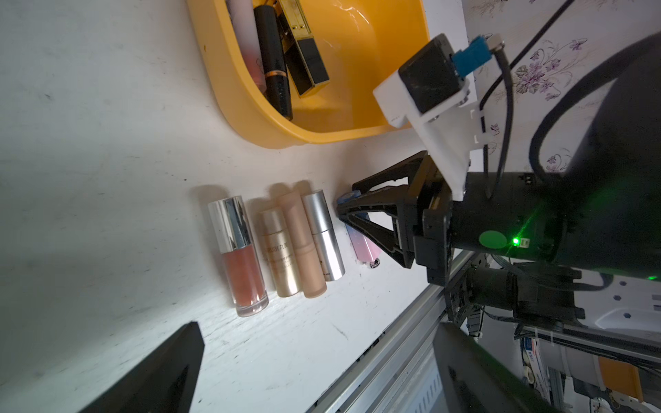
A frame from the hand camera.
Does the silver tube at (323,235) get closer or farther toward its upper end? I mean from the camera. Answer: Closer
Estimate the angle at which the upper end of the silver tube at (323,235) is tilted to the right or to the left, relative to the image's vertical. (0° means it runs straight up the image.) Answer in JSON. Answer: {"direction": "left", "degrees": 16}
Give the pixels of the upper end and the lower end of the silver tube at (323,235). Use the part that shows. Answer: (311,191) and (336,280)
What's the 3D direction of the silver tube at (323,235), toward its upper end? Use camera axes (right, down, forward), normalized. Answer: (-0.28, -0.95, -0.13)
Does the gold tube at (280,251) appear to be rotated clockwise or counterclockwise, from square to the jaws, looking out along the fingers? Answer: CCW
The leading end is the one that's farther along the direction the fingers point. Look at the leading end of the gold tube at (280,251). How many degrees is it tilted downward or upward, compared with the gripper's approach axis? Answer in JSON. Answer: {"direction": "up", "degrees": 65}
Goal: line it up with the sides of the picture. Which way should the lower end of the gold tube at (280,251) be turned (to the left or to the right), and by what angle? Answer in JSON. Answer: {"turn": "left", "degrees": 12}
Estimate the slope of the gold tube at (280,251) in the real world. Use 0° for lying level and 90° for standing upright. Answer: 2 deg
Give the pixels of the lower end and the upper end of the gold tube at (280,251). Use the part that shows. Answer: (289,296) and (271,208)
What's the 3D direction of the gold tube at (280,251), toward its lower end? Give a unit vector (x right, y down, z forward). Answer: (0.21, 0.98, 0.04)
